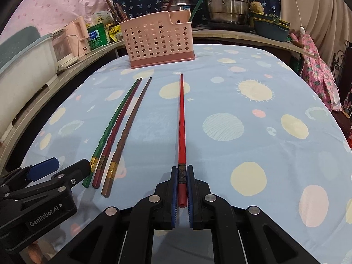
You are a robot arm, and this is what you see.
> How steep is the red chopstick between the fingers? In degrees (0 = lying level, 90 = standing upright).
1 degree
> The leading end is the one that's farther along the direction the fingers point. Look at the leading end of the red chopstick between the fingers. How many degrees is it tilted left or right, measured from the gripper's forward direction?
1 degree left
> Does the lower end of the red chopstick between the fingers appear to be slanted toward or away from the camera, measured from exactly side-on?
toward the camera
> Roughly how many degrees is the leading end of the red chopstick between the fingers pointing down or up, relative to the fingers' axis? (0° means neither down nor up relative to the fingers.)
33 degrees up
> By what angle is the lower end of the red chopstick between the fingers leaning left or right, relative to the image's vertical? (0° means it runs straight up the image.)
1 degree right
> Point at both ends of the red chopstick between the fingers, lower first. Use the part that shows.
<182, 208> and <181, 73>
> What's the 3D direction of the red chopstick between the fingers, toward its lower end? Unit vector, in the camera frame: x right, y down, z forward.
(-0.02, 0.72, -0.70)
